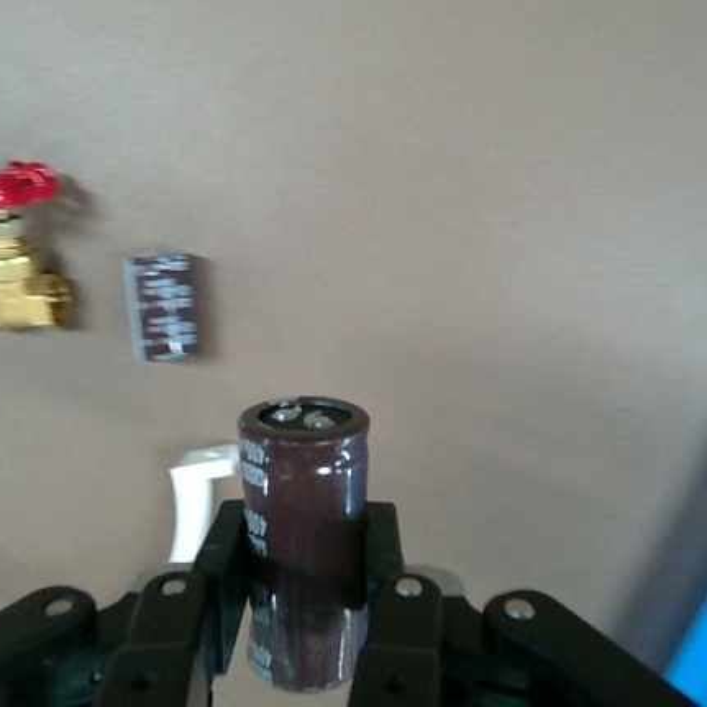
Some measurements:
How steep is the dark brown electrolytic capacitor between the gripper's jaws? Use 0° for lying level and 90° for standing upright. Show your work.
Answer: Ends: upper (301, 396); lower (312, 692)
Axis, lower to upper (right, down, forward): [-0.02, -0.98, -0.19]
Up: [0.01, 0.18, -0.98]
Result: 1°.
